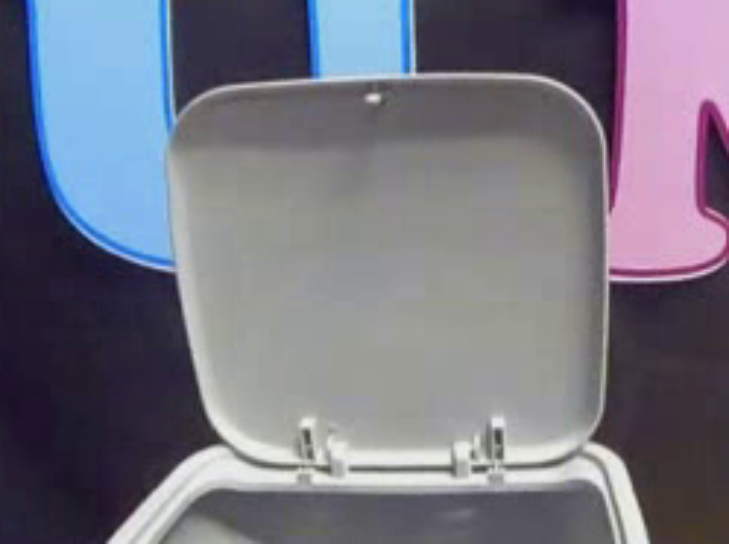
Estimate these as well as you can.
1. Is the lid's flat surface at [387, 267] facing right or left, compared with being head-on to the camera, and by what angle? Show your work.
Normal (right, down, forward): x=-0.15, y=0.29, z=-0.94
Result: 8 degrees left.
